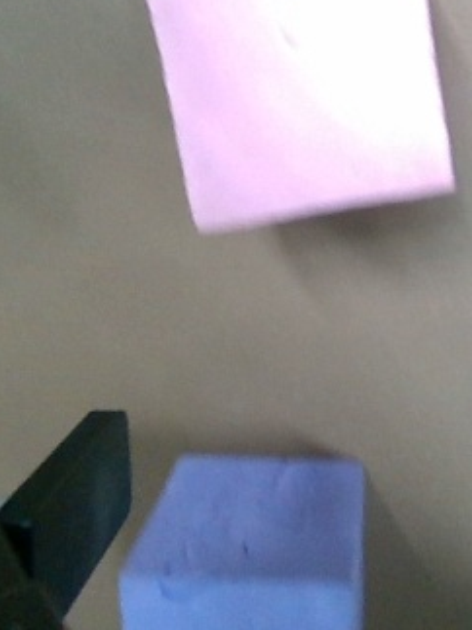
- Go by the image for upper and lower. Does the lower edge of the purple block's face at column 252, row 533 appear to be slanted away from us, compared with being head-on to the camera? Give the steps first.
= Normal (right, down, forward): x=-0.03, y=-0.92, z=-0.40
Result: No.
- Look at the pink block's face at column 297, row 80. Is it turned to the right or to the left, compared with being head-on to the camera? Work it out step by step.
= Normal (right, down, forward): x=-0.24, y=0.34, z=-0.91
Result: To the left.
